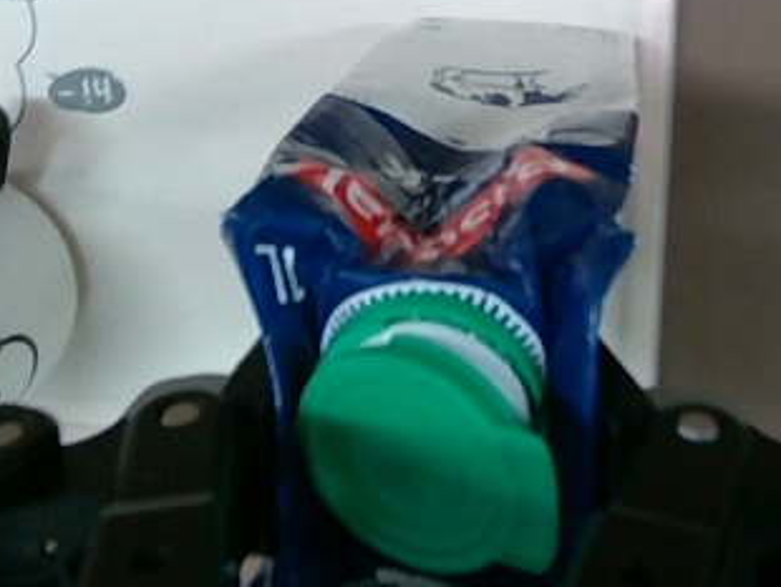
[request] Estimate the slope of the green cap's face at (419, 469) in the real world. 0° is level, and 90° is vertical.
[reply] 14 degrees
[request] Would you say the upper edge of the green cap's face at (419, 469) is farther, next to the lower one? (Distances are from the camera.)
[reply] no
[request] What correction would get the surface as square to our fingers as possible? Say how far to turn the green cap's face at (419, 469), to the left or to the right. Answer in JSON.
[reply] {"turn": "right", "degrees": 17}
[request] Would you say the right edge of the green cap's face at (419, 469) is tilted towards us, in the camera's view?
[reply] yes
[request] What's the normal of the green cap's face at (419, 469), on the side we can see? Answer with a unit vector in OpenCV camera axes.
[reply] x=-0.40, y=0.32, z=-0.86
